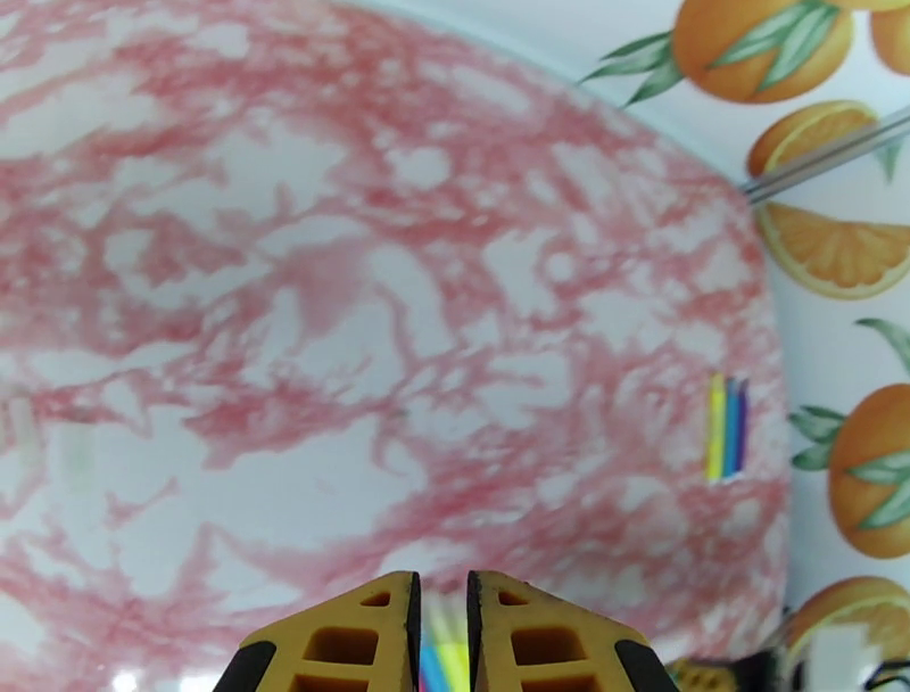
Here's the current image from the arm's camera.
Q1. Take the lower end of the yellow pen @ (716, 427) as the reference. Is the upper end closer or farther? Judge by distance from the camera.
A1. farther

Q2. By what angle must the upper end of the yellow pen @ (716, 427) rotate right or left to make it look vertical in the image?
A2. turn it 2 degrees left

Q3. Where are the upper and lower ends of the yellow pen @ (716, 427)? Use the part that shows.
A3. (717, 373) and (714, 480)

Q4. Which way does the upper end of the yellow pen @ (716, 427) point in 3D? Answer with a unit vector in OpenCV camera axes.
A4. (0.14, -0.94, 0.30)

